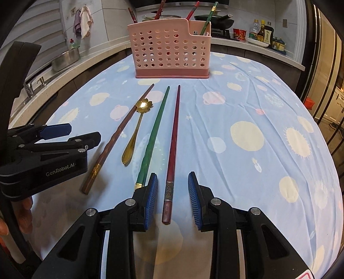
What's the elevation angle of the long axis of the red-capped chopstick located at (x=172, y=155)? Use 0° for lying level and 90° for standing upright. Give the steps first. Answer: Ends: lower (x=165, y=224); upper (x=179, y=85)
Axis, upper to lower (right, down, forward): (-0.08, 0.75, -0.66)
Up: (-0.06, -0.66, -0.75)
Result: 0°.
